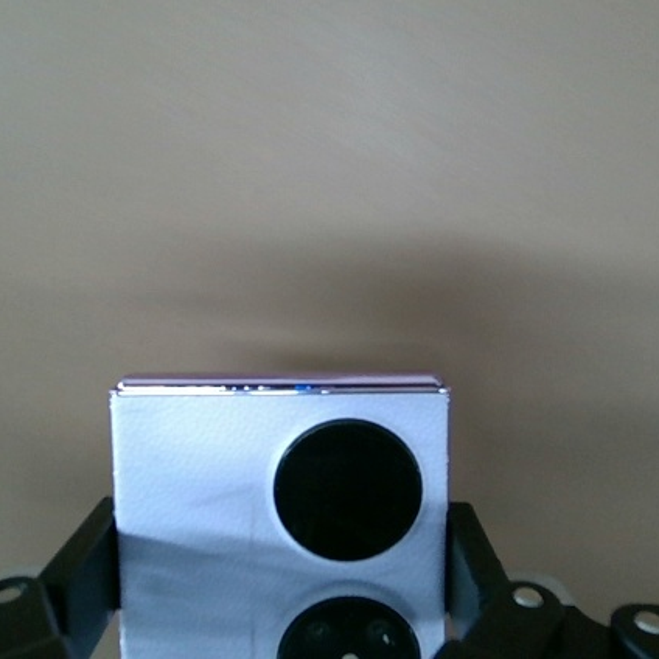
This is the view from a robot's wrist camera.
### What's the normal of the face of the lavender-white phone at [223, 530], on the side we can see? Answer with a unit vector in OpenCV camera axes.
(-0.06, 0.13, -0.99)

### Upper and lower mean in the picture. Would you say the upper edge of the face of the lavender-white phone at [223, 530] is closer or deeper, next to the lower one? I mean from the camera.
closer

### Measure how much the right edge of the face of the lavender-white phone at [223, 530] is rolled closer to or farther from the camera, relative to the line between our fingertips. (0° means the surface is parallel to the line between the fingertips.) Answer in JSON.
{"direction": "closer", "degrees": 4}

